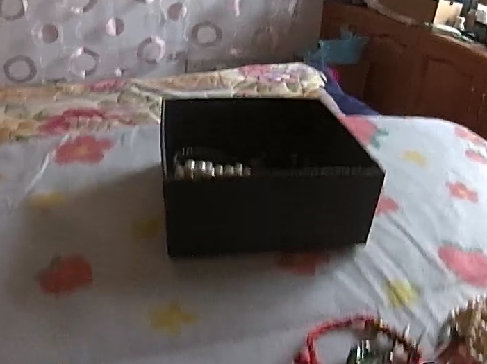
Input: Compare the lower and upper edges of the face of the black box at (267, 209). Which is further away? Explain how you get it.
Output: Normal (right, down, forward): (0.17, 0.52, -0.84)
Result: Lower
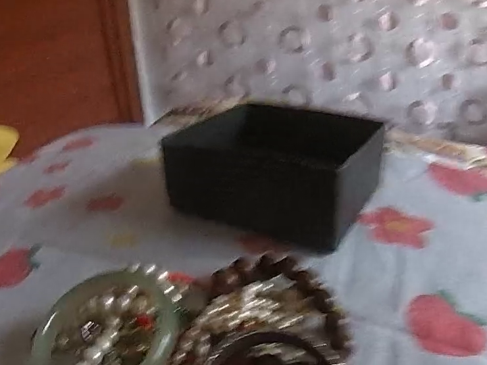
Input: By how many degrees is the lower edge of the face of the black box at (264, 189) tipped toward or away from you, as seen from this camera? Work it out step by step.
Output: Normal (right, down, forward): (-0.50, 0.38, -0.77)
Result: Away by 26 degrees
